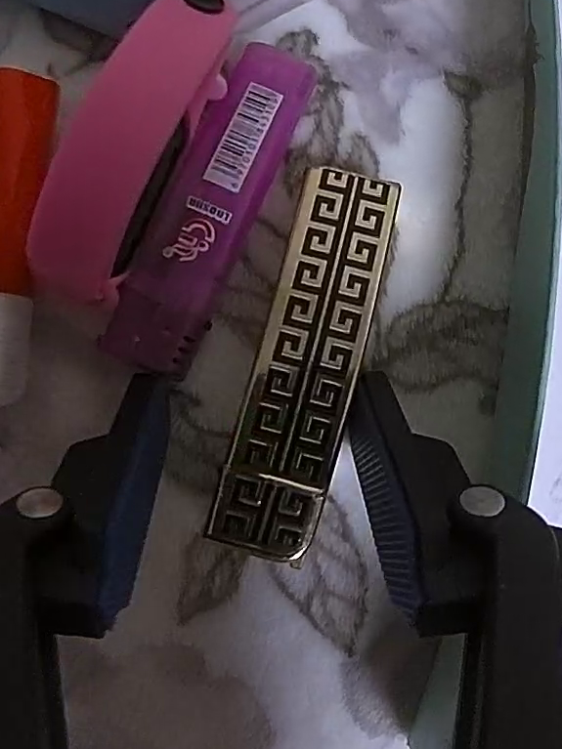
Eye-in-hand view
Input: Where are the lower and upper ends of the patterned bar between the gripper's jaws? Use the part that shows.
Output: column 250, row 552 and column 360, row 174
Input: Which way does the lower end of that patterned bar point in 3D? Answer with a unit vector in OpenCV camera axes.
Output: [-0.28, 0.96, -0.03]
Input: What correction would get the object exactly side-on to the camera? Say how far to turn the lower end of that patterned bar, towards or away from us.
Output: turn it away from us by 4°
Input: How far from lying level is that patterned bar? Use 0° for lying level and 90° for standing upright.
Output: 2°
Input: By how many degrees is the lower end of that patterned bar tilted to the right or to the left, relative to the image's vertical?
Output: left by 16°
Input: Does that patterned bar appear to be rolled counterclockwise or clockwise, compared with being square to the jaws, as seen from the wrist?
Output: CW
